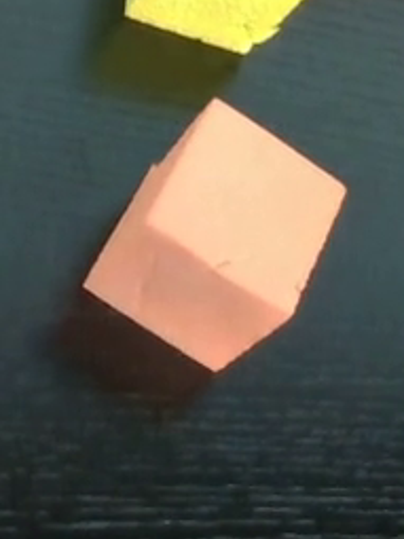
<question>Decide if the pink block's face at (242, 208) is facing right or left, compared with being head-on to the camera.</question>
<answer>Right</answer>
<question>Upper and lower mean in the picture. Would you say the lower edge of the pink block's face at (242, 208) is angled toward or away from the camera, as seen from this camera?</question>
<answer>Toward</answer>
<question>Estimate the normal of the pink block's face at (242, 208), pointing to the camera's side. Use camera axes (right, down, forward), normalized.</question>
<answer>x=0.41, y=-0.41, z=-0.82</answer>
